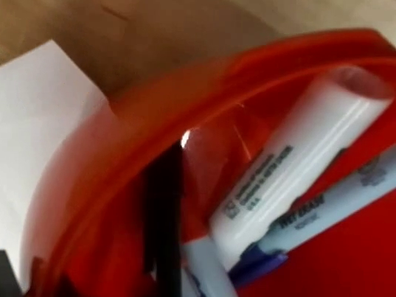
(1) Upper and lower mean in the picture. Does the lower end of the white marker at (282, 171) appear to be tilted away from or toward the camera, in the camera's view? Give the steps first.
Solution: Ends: lower (211, 258); upper (365, 70)
Axis, upper to lower (right, down, forward): [-0.43, 0.77, 0.47]
Result: away from the camera
